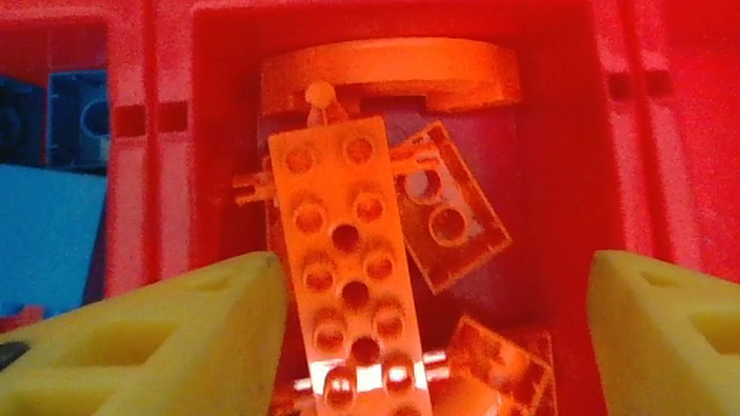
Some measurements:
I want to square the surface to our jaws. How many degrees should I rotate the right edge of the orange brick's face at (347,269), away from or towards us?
turn it 6° towards us
